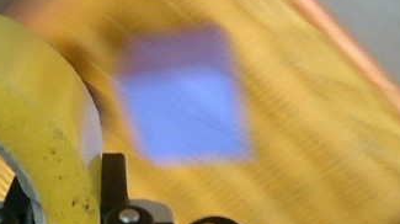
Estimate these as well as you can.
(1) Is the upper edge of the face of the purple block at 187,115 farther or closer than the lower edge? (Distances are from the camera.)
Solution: Closer.
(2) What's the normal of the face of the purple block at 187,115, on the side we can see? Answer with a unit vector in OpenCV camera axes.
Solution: (-0.02, 0.50, -0.87)
